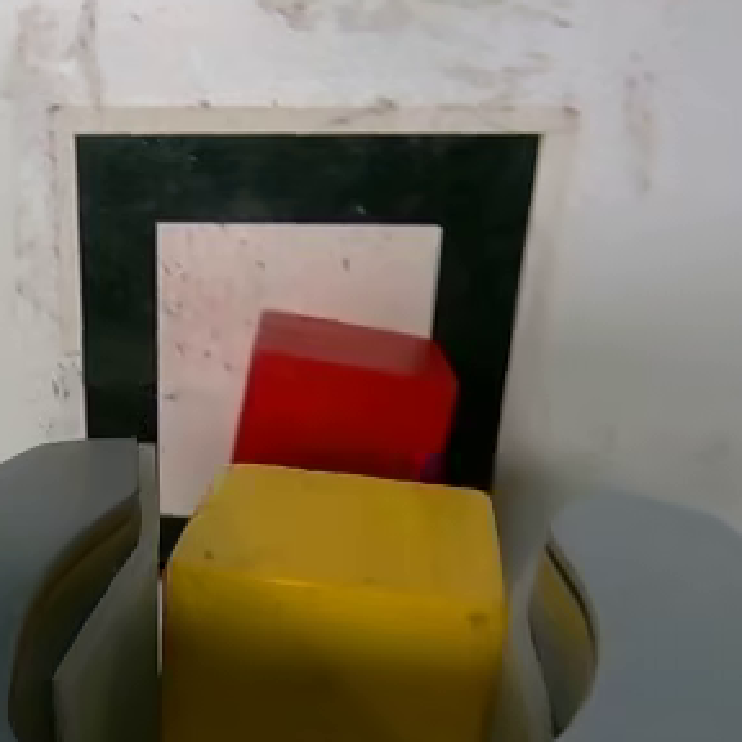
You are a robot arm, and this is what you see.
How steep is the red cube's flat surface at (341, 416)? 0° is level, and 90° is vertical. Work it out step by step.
Normal (right, down, forward): [0.07, 0.23, -0.97]
Up: [0.05, 0.23, -0.97]
Result: 1°
